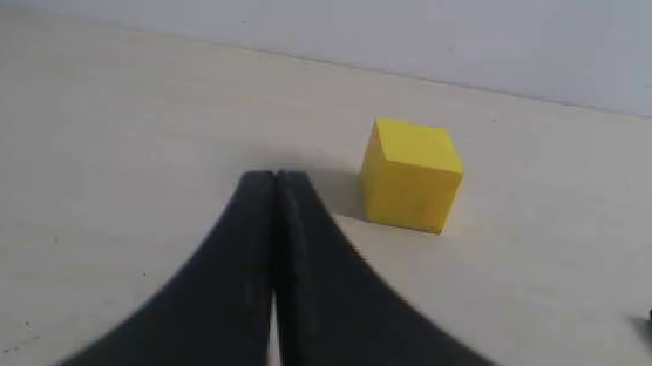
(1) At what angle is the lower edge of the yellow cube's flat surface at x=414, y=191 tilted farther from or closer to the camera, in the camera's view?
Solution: 42° farther
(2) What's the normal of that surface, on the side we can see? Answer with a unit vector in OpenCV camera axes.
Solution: [-0.04, 0.66, -0.75]
